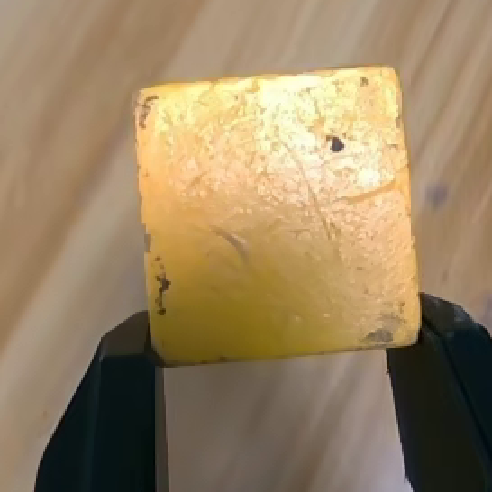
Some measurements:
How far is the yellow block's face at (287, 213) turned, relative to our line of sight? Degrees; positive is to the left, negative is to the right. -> -6
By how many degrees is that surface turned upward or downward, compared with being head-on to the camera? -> 6° upward
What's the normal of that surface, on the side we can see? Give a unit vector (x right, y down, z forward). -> [0.05, -0.05, -1.00]
